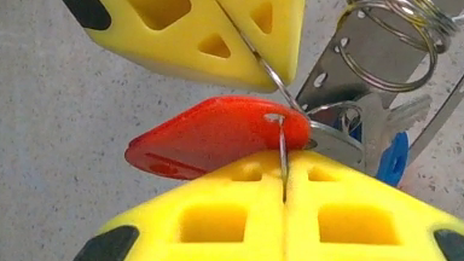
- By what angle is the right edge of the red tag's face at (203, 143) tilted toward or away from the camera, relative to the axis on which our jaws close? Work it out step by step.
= Normal (right, down, forward): x=-0.12, y=0.88, z=-0.45
Line between the fingertips: x=0.99, y=0.02, z=-0.12
Result: 3 degrees toward.
